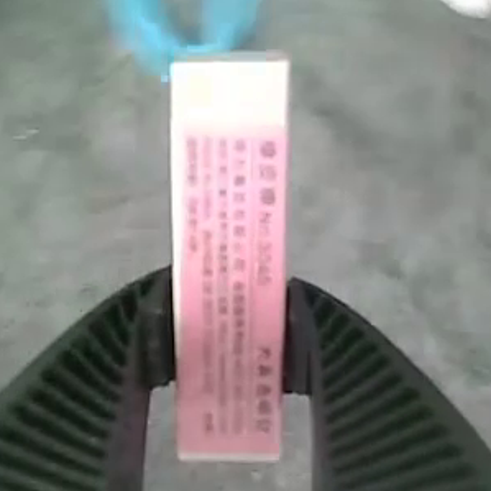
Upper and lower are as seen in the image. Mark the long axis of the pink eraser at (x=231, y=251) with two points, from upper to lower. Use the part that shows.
(x=231, y=52) and (x=231, y=461)

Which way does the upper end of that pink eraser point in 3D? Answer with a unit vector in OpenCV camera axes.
[0.00, -0.96, -0.29]

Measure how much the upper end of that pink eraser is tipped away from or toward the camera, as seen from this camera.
18 deg toward

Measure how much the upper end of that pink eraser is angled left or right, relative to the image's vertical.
0 deg

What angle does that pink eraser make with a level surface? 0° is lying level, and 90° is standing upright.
5 deg

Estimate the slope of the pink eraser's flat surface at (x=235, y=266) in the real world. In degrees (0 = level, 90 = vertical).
4 deg

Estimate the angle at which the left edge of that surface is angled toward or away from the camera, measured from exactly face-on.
1 deg toward

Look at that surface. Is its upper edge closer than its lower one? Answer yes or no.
yes

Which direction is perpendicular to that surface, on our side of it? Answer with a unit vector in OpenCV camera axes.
[0.04, 0.29, -0.96]

